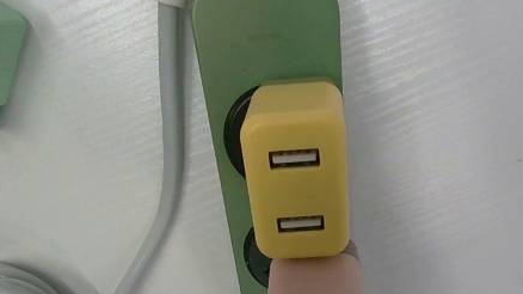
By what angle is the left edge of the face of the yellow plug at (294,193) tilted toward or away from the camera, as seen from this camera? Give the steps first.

Normal (right, down, forward): x=-0.10, y=0.30, z=-0.95
Result: 3 deg away

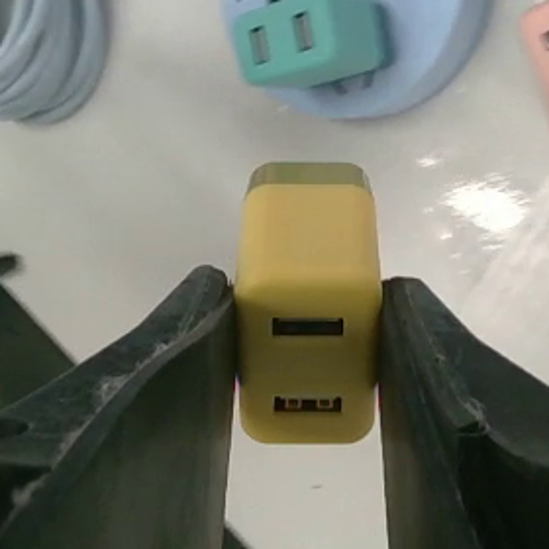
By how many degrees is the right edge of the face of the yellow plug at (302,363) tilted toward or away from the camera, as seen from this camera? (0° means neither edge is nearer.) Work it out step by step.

Normal (right, down, forward): x=-0.05, y=0.53, z=-0.85
Result: 1 deg toward

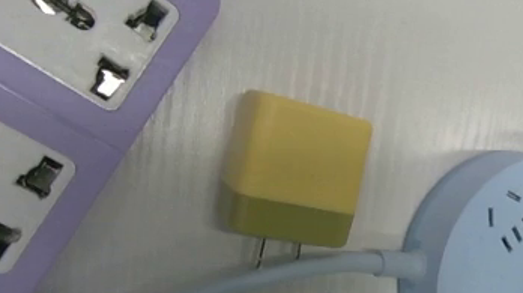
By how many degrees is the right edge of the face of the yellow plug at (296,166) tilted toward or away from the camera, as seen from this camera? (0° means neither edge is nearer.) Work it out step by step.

Normal (right, down, forward): x=0.26, y=0.03, z=-0.97
Result: 18 deg away

